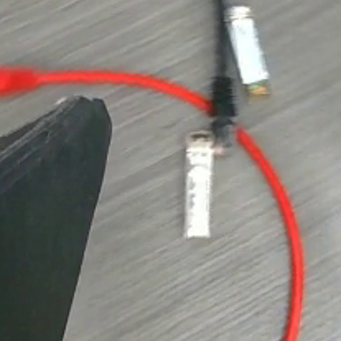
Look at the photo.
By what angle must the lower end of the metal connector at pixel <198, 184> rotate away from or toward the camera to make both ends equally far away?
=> Turn it 1 deg toward the camera
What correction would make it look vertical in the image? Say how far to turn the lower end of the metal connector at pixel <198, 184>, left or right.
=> Turn it 3 deg right
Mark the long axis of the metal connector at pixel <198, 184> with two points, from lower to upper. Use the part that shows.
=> <196, 238> and <201, 132>
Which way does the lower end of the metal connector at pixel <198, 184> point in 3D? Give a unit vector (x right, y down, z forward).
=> x=-0.04, y=1.00, z=-0.01
